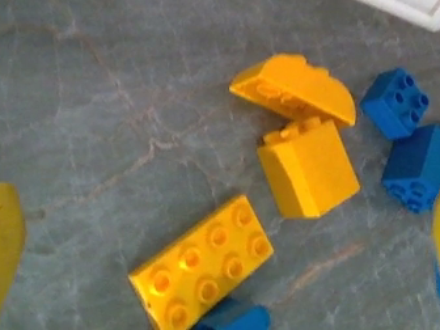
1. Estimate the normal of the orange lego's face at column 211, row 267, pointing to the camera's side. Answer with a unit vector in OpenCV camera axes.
[0.49, -0.10, -0.87]
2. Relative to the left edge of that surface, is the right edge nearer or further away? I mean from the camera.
Further away
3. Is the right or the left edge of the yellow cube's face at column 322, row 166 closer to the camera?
Left
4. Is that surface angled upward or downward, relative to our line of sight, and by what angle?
Up by 7°
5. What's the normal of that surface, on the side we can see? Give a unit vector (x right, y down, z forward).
[0.46, -0.09, -0.89]
